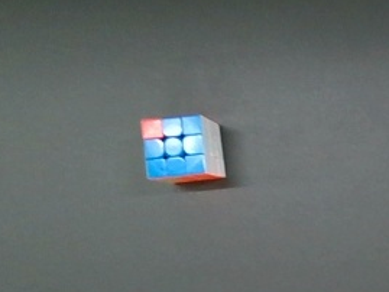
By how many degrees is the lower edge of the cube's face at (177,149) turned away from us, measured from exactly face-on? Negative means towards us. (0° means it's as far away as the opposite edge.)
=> -7
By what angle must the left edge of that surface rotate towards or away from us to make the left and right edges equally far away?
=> Turn it 22 degrees towards us.
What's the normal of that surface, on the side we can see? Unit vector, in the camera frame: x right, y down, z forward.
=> (-0.35, -0.12, -0.93)
